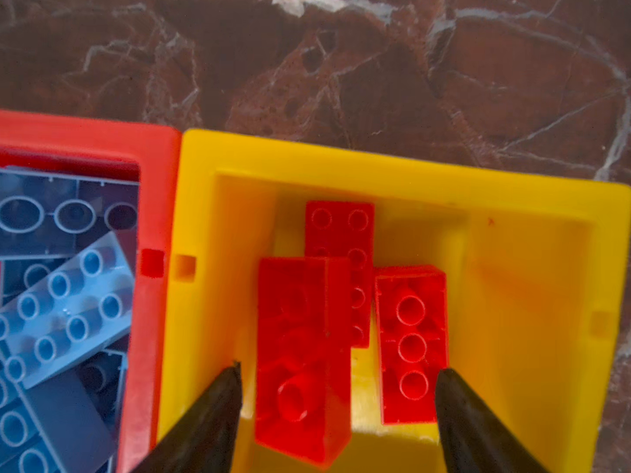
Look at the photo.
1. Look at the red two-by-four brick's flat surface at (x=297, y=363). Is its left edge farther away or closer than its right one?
Farther away
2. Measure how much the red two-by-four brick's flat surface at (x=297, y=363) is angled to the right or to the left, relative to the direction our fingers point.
Left by 13°
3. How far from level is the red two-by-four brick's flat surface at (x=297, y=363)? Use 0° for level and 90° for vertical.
11°
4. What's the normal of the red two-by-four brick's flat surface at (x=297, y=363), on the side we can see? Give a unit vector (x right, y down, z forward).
x=-0.24, y=0.00, z=-0.97
